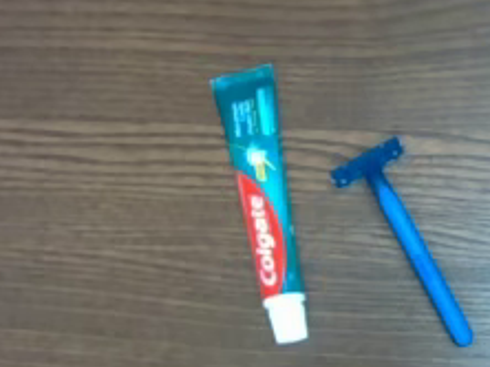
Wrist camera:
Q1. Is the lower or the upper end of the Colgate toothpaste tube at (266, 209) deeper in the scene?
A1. upper

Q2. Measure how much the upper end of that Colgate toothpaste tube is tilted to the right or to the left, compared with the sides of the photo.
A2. left by 10 degrees

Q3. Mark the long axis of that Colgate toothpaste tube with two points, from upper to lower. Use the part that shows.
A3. (241, 67) and (290, 342)

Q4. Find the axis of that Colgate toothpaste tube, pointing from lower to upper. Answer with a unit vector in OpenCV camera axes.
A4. (-0.14, -0.92, 0.36)

